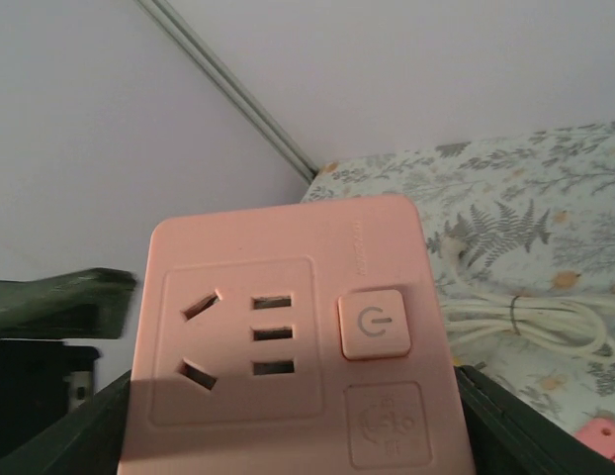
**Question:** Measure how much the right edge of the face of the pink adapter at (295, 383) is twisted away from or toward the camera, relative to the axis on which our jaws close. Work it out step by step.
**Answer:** Normal (right, down, forward): x=-0.07, y=-0.43, z=-0.90
Line between the fingertips: x=1.00, y=-0.01, z=0.00
Result: toward by 4°

